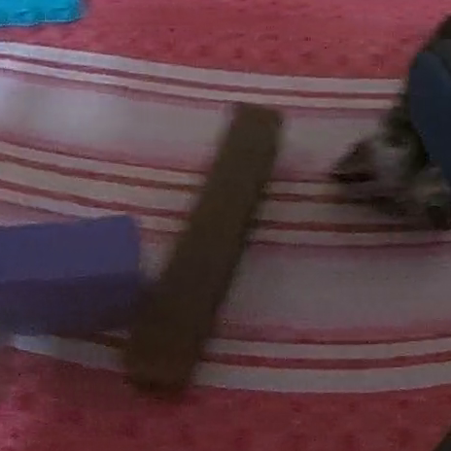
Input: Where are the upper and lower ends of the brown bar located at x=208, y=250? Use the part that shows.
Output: x=265, y=107 and x=144, y=388
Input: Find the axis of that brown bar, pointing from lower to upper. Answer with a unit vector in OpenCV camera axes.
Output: x=0.31, y=-0.84, z=0.44
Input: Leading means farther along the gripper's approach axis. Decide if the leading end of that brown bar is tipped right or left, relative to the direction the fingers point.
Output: Right.
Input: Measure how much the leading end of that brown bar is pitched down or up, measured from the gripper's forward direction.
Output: 15 degrees up.
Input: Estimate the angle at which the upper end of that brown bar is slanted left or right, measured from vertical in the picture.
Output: 23 degrees right.
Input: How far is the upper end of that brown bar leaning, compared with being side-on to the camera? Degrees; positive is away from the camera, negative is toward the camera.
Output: 25
